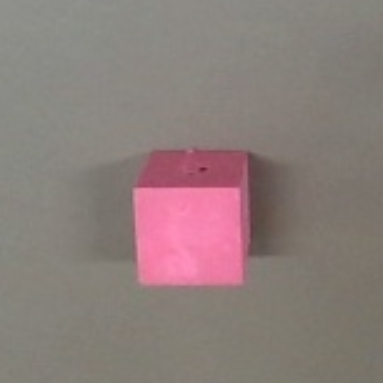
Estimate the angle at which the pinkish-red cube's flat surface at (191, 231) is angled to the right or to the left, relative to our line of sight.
left by 7°

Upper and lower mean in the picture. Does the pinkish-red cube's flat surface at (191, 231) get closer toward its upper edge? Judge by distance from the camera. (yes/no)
yes

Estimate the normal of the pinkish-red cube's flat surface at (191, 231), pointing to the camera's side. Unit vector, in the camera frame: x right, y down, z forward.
x=-0.12, y=0.36, z=-0.93

